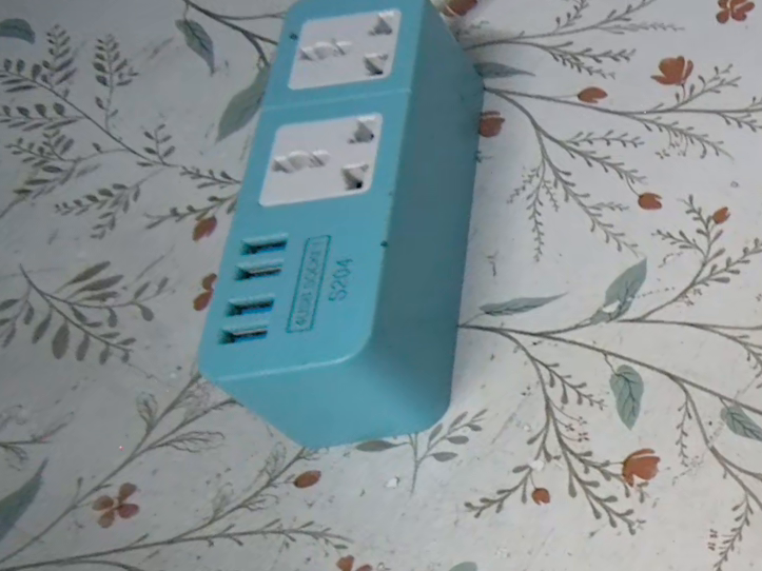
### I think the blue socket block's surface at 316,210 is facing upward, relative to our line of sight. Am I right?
yes

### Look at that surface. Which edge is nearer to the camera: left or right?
right

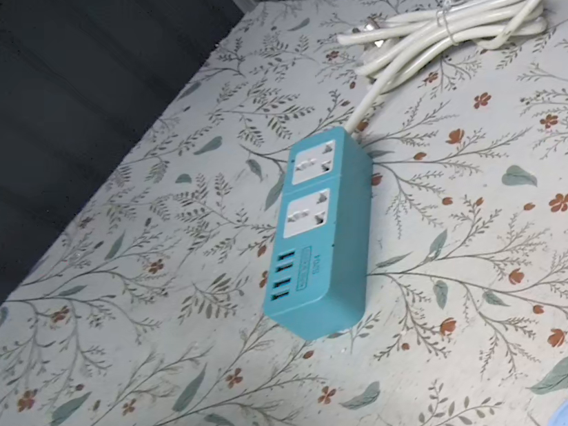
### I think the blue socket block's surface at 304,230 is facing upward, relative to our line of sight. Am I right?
yes

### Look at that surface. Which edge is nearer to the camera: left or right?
right

